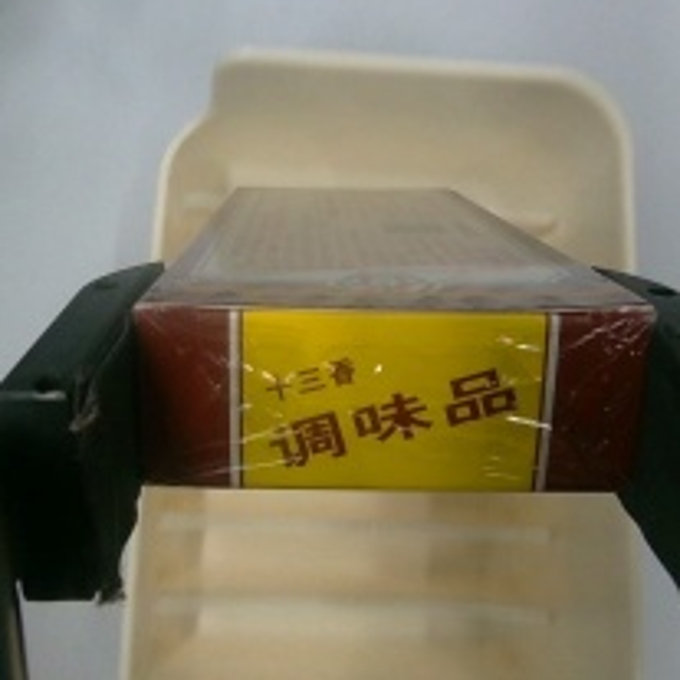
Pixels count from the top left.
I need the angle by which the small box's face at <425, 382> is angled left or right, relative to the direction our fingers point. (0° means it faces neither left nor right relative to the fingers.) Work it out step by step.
Normal (right, down, forward): x=0.08, y=0.34, z=-0.94
Fingers: x=-0.06, y=-0.38, z=0.92
Result: 1 deg right.

